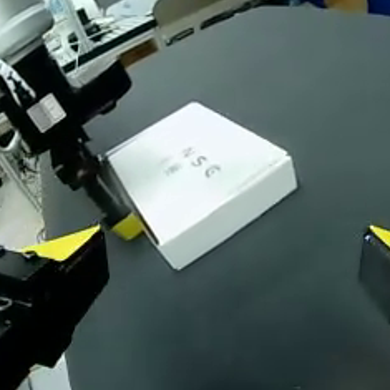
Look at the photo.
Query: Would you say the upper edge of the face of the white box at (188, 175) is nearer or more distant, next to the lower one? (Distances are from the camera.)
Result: More distant.
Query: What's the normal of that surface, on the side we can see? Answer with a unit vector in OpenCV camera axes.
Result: x=-0.37, y=-0.68, z=-0.64
